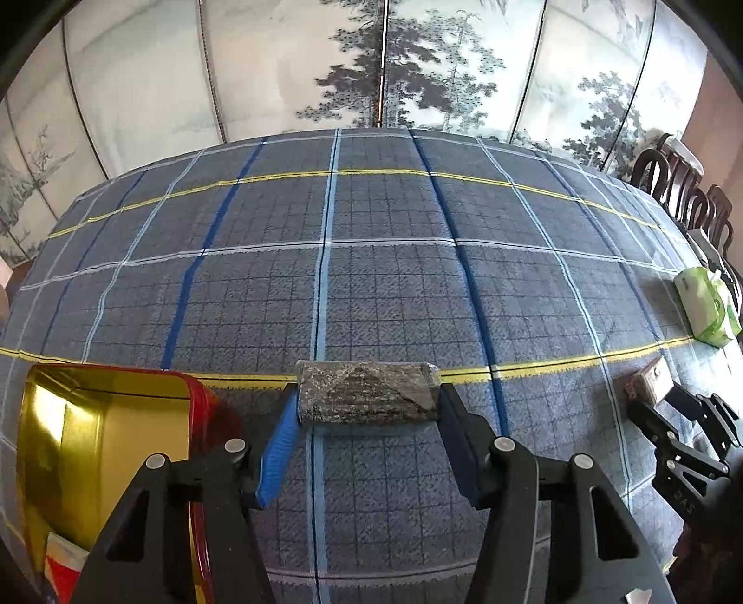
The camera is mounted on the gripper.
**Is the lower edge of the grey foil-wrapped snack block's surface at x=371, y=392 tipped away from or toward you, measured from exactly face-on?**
Toward

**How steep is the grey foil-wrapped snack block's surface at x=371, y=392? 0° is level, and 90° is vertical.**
2 deg

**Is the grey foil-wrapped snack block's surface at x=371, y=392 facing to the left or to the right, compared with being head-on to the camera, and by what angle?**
Right by 5 deg

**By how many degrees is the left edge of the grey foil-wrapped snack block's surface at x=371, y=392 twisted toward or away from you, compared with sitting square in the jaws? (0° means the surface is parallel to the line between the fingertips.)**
Toward by 4 deg

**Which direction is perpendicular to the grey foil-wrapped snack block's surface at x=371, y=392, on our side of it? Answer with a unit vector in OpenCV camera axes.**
x=0.08, y=-0.58, z=-0.81

